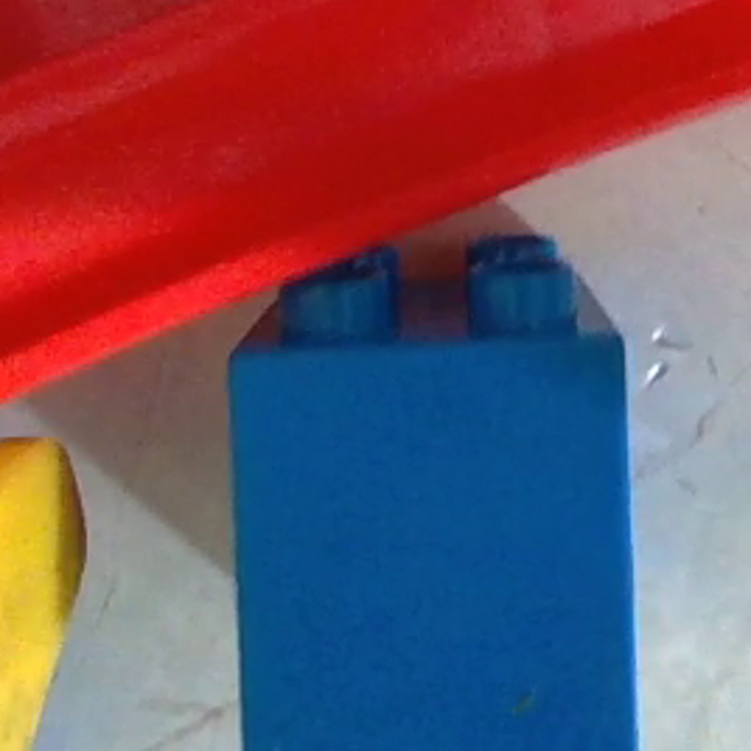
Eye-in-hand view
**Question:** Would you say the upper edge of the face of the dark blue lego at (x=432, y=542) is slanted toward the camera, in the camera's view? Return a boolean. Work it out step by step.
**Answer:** Normal (right, down, forward): (-0.05, 0.22, -0.97)
Result: True

